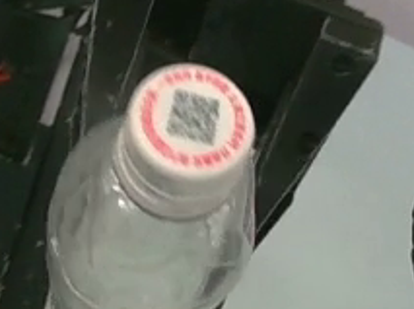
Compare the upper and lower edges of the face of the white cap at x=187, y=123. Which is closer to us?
lower

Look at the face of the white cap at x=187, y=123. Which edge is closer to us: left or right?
left

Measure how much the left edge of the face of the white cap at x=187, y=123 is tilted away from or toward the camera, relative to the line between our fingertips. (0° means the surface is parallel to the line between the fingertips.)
toward by 9 degrees

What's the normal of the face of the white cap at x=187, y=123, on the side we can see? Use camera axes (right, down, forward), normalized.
x=0.16, y=-0.48, z=-0.86

